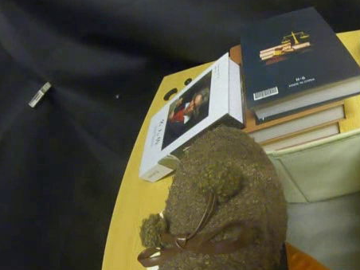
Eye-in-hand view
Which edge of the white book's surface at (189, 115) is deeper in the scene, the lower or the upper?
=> Upper
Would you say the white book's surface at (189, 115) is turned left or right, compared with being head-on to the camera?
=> Left
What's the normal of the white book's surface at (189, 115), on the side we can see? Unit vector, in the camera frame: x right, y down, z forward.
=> [-0.83, -0.38, -0.40]
